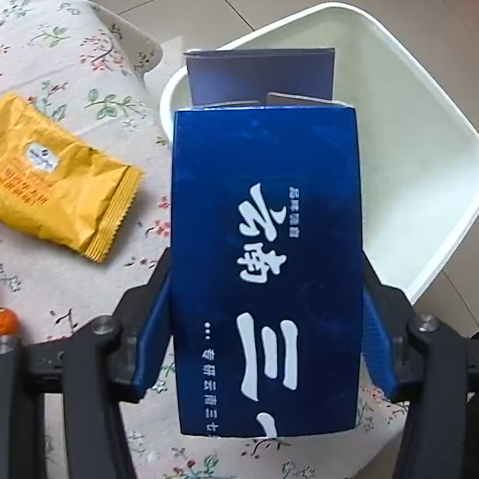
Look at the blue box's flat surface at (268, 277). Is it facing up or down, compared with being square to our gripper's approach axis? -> up
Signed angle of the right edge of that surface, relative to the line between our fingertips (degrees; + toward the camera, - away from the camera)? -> 0
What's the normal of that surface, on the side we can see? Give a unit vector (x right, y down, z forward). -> x=-0.05, y=-0.01, z=-1.00
